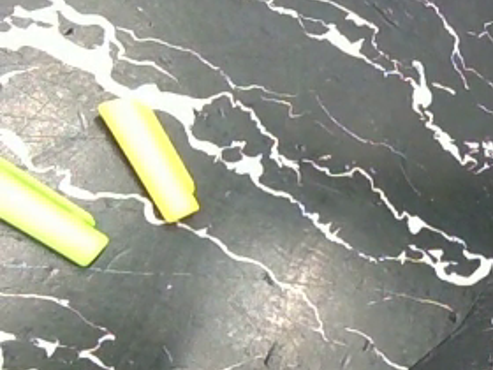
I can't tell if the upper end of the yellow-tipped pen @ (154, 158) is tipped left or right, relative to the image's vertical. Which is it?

Left

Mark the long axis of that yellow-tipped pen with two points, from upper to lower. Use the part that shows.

(117, 98) and (188, 215)

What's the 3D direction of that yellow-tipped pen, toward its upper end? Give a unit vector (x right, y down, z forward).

[-0.47, -0.88, 0.01]

